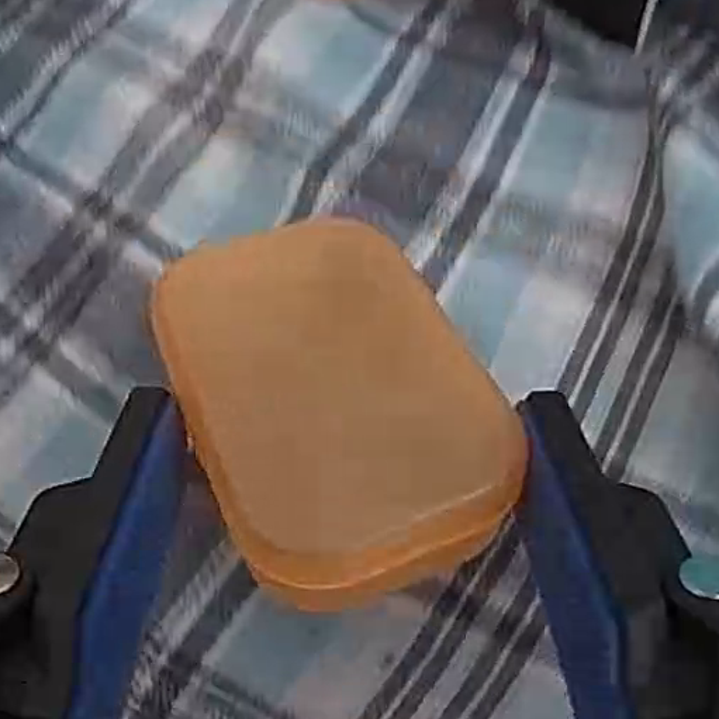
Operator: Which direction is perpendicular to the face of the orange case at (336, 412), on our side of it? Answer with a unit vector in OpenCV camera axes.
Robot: x=-0.08, y=-0.55, z=-0.83
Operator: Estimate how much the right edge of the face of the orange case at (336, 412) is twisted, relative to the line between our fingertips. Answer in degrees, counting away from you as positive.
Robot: -6
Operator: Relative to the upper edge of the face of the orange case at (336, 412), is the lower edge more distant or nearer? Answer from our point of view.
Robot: nearer
